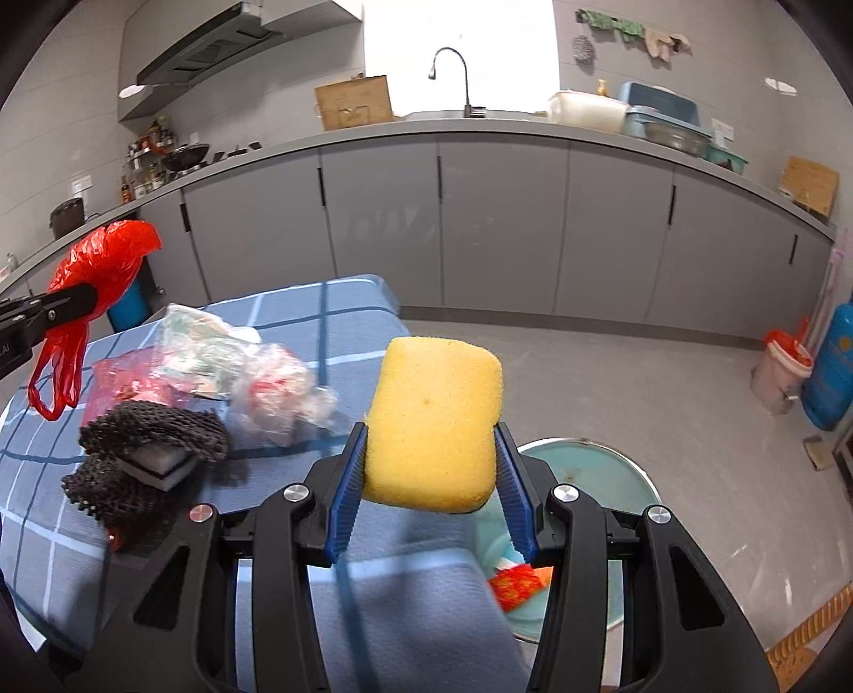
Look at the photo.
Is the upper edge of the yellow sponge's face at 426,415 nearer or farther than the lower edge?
farther
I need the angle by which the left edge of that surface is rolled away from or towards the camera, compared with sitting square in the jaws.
2° away
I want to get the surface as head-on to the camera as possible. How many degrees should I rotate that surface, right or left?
turn it 3° right
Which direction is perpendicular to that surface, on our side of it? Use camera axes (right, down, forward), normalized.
x=-0.04, y=-0.66, z=-0.75
